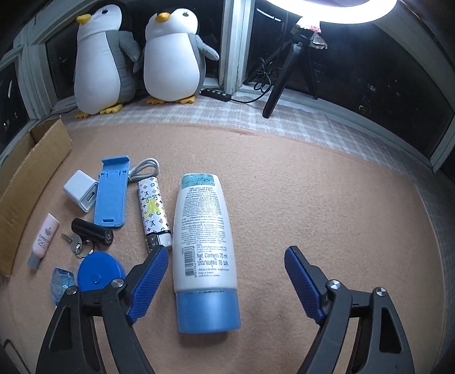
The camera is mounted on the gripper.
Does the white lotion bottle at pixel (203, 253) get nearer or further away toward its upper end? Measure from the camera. Further away
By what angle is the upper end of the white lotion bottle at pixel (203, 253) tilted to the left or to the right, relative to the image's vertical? Left by 3 degrees
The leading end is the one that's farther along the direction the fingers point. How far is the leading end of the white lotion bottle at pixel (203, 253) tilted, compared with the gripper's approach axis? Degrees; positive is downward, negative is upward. -38
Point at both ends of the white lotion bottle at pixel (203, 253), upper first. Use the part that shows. (201, 173) and (210, 333)
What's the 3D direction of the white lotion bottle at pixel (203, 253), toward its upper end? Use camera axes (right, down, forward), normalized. x=-0.11, y=-0.75, z=0.65
